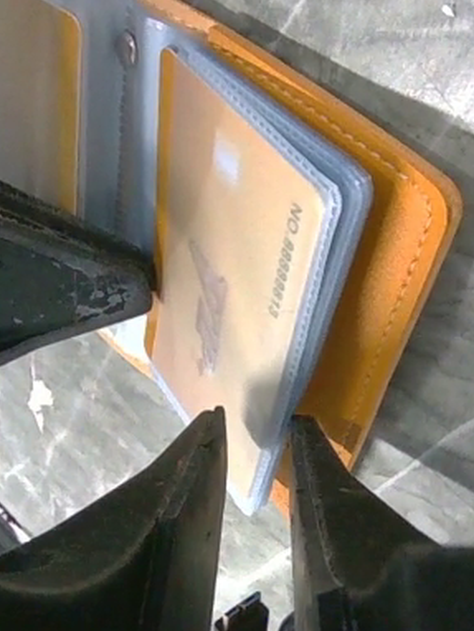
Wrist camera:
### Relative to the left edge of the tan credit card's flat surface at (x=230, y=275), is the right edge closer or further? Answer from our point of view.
Closer.

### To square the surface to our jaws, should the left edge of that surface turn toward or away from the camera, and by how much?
Turn it 53° toward the camera.

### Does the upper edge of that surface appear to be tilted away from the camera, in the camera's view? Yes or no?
No.

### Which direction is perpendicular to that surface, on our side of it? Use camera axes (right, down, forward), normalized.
x=-0.83, y=0.29, z=-0.48

